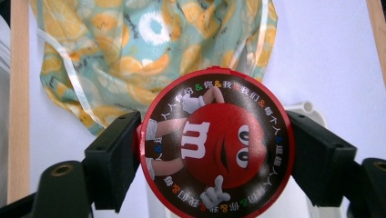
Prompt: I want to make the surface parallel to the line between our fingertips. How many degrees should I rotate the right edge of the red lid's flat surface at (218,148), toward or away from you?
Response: 0 deg

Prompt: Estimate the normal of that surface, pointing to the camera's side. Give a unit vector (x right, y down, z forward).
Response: [0.01, -0.05, -1.00]

